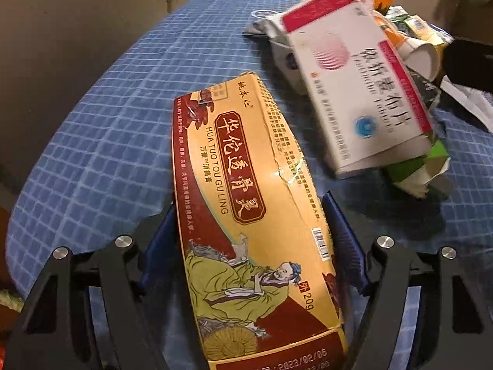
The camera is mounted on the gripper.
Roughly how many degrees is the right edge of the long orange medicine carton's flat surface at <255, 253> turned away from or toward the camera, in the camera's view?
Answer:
toward by 1°
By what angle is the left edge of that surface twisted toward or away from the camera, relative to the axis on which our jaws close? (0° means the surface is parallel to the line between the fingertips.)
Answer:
away by 2°
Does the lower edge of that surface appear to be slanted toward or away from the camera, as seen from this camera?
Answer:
toward
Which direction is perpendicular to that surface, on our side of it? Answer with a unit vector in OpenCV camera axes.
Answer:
x=-0.04, y=-0.50, z=-0.87
